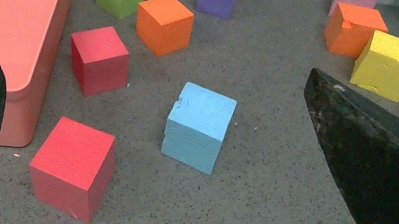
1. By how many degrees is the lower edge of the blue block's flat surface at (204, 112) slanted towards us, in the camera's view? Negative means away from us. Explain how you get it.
Normal (right, down, forward): x=0.18, y=-0.66, z=-0.72
Result: 43
